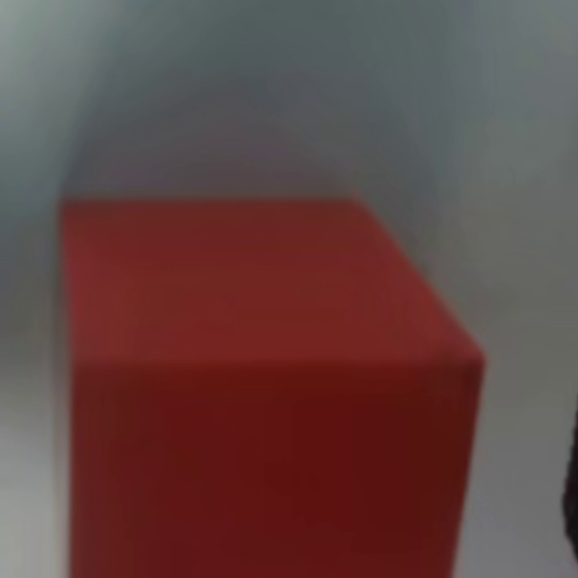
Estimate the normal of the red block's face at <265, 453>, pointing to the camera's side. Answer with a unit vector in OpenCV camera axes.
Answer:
x=0.23, y=0.35, z=-0.91
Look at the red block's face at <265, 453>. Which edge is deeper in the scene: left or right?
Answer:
right
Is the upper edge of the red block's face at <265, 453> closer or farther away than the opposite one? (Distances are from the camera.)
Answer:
closer
